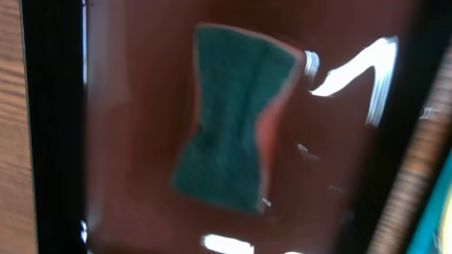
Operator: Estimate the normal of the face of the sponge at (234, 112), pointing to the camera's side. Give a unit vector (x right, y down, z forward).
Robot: [-0.21, 0.22, -0.95]
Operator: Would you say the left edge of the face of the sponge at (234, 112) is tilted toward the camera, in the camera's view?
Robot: No
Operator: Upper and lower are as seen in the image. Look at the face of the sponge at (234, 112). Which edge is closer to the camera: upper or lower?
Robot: Upper
